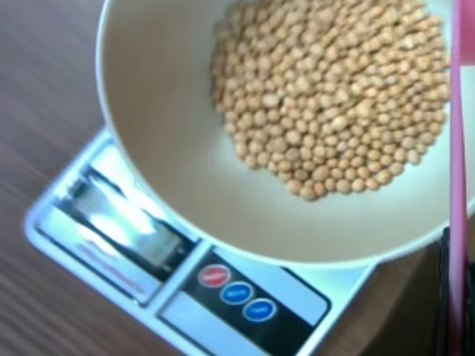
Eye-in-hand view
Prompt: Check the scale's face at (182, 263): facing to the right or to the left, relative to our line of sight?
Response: Left.

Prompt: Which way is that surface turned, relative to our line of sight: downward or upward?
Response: Down.

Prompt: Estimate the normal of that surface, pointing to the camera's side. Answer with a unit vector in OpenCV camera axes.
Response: x=-0.30, y=0.08, z=-0.95

